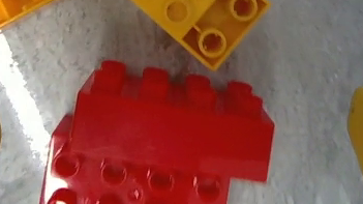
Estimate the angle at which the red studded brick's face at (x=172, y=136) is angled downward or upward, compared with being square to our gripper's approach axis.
30 degrees upward
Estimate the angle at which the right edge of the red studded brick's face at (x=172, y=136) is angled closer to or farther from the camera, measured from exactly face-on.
1 degree farther from the camera
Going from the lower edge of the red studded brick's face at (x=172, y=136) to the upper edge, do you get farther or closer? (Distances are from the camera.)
closer
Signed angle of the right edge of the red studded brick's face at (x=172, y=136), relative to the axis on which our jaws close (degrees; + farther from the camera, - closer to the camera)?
1
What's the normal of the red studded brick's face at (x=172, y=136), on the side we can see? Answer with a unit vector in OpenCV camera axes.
(0.04, 0.26, -0.96)
